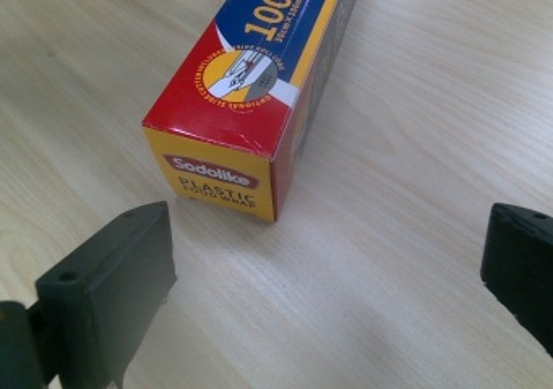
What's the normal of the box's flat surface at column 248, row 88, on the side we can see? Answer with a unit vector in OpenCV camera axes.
(-0.02, -0.49, -0.87)
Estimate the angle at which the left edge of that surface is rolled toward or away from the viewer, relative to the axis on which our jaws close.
1 deg toward the viewer
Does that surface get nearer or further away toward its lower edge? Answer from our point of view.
nearer
